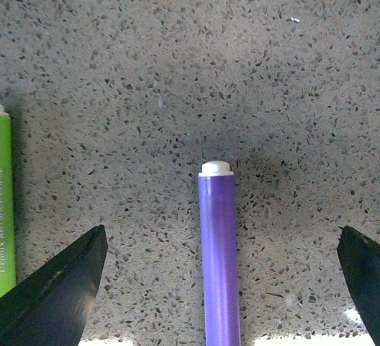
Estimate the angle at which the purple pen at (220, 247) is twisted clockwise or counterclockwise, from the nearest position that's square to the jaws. 4° CCW
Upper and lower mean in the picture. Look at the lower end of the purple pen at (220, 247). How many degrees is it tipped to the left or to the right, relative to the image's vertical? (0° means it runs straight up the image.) 2° right
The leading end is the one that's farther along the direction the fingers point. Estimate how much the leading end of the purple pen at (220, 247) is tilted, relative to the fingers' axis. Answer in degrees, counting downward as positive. -61
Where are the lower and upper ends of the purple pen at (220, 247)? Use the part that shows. (223, 345) and (217, 160)
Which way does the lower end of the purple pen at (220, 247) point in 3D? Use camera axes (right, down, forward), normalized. [0.04, 1.00, 0.01]
